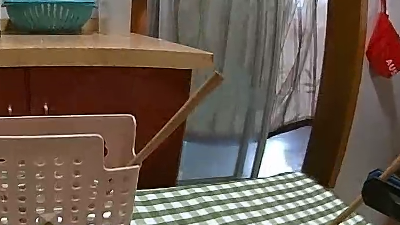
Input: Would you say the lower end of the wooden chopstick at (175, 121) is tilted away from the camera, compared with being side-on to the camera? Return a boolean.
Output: True
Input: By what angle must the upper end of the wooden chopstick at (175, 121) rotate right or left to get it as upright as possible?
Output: Turn it left by 35 degrees
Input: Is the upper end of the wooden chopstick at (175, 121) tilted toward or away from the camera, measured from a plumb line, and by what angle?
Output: Toward by 7 degrees
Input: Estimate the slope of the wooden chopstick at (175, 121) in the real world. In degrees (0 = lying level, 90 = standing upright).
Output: 55 degrees
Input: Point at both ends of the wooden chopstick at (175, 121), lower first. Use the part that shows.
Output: (129, 168) and (220, 73)
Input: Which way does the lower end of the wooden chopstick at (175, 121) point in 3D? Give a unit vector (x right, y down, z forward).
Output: x=-0.68, y=0.69, z=0.26
